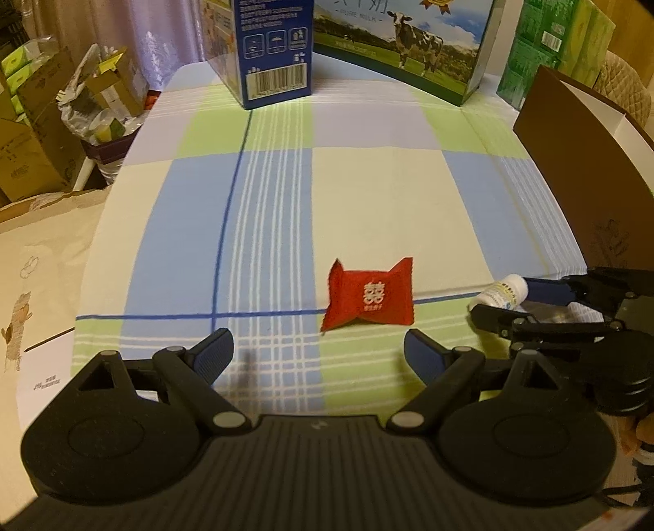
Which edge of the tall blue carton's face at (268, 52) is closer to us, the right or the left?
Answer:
left
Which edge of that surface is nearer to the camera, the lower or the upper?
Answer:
upper
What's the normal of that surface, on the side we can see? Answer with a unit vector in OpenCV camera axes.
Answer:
(0.47, 0.77, -0.43)
